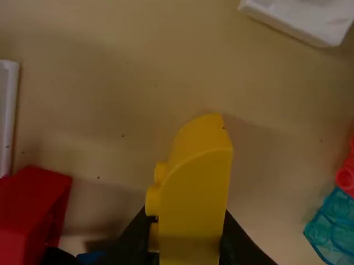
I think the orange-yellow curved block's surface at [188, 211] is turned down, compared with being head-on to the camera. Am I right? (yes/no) yes
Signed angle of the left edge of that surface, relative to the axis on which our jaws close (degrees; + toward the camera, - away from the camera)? 1
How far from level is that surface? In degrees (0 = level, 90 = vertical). 2 degrees
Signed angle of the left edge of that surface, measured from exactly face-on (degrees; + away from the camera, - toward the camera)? -3
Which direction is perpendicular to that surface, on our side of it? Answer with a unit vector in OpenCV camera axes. x=-0.01, y=0.34, z=-0.94
